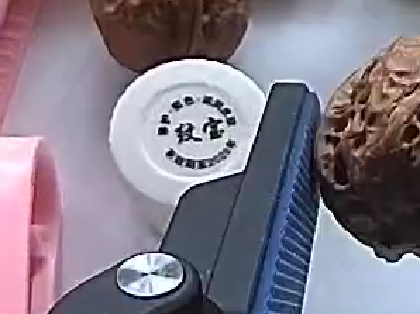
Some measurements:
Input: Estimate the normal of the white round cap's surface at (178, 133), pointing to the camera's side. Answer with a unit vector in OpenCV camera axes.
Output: (-0.11, -0.38, -0.92)
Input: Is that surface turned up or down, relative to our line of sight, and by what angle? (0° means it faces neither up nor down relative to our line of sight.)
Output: 24 deg up
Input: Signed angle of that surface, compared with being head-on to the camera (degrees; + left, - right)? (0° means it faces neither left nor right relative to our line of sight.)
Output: 9
